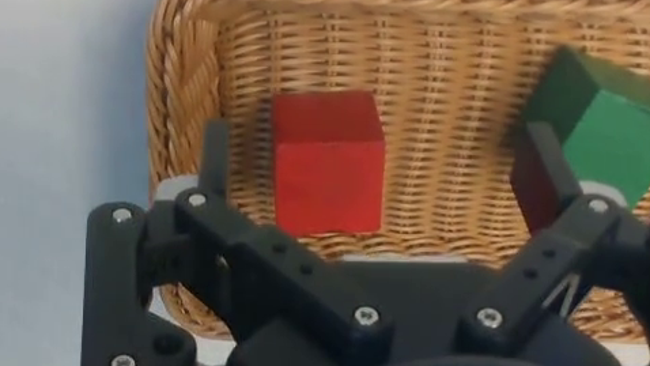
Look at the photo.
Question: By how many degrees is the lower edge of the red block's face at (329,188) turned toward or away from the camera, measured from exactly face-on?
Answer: away from the camera by 34°

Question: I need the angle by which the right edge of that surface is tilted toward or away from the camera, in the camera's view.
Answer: away from the camera by 8°

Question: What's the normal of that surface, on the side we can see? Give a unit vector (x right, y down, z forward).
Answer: x=0.11, y=0.56, z=-0.82

